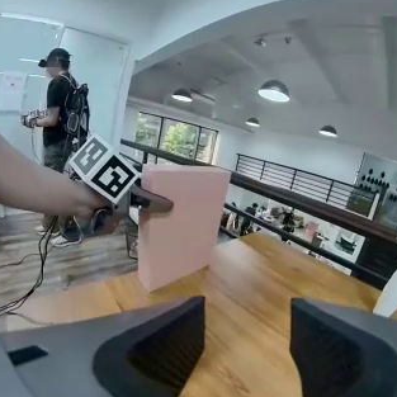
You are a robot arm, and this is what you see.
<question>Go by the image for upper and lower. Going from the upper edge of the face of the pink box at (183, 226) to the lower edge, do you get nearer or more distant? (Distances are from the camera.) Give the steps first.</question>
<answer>Normal (right, down, forward): (0.63, 0.32, -0.71)
Result: More distant</answer>
